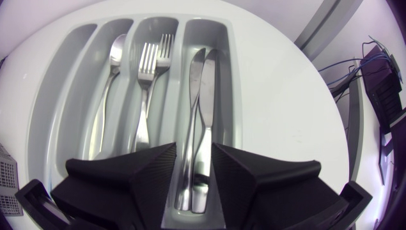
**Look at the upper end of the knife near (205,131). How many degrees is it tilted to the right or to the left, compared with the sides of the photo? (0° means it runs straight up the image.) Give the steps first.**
Ends: upper (209,49); lower (199,213)
Result: 4° to the right.

